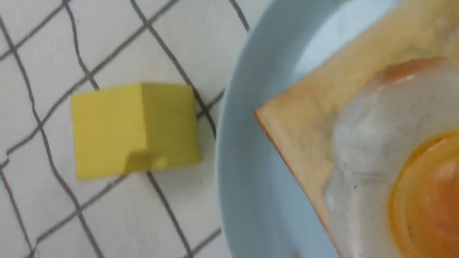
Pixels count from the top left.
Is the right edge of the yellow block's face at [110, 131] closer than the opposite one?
Yes
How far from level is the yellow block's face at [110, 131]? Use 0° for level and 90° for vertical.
4°
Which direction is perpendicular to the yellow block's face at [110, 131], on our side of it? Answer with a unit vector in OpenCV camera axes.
x=-0.50, y=-0.03, z=-0.87
